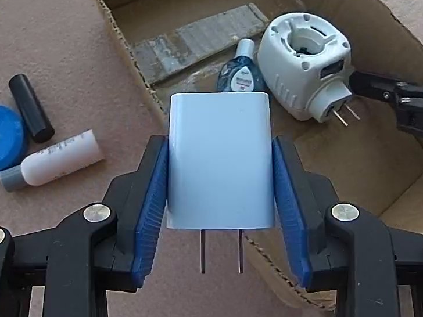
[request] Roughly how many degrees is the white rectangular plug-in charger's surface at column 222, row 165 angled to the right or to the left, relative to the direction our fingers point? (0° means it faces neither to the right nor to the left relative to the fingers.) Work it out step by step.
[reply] Normal (right, down, forward): (-0.06, -0.18, -0.98)
Fingers: (0.01, -0.53, 0.85)
Result: 4° left
